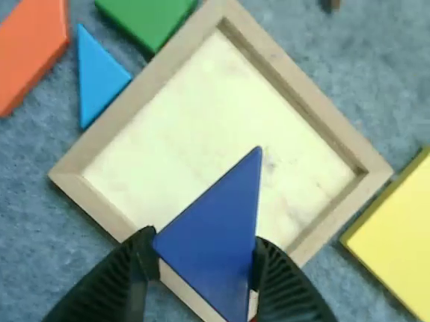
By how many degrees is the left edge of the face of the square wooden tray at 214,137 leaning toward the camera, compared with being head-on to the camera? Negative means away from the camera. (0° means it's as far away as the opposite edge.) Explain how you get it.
Normal (right, down, forward): (0.13, 0.06, -0.99)
Result: 8
